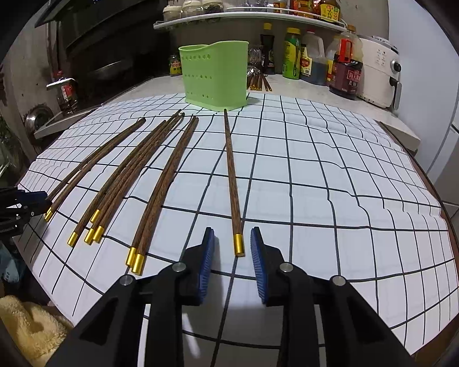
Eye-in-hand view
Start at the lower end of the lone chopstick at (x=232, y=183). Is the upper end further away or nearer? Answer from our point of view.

Further away.

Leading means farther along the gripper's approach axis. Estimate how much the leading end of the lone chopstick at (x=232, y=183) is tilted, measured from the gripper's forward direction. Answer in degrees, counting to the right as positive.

-4

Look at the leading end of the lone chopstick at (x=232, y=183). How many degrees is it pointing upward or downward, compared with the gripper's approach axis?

31° upward.

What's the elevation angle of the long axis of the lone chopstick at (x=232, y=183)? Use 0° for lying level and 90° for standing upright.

1°.

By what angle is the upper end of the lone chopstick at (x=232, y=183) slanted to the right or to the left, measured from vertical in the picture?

6° to the left.

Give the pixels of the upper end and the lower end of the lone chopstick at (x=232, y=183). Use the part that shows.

(x=225, y=109) and (x=240, y=257)

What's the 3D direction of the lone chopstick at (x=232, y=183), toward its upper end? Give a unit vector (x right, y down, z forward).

(-0.05, -0.69, 0.72)

